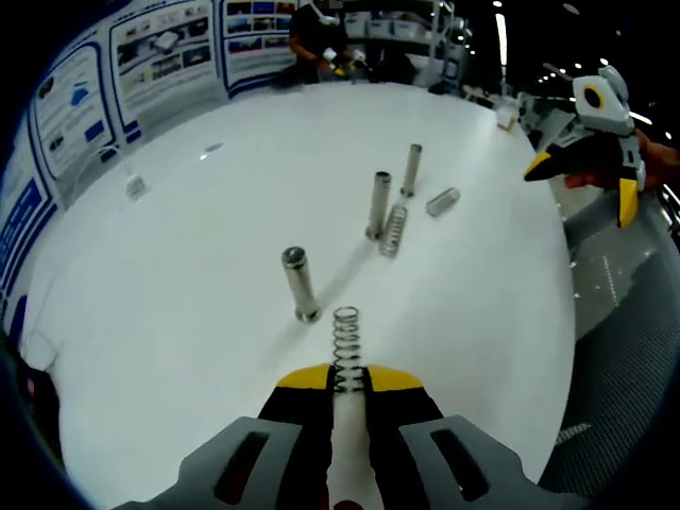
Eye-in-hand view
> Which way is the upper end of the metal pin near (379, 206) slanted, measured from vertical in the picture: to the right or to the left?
To the right
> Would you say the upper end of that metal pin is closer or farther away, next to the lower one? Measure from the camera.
Closer
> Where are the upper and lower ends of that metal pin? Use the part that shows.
(384, 172) and (373, 239)
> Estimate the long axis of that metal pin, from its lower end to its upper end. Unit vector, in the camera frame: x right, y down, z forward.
[0.01, -0.65, -0.76]
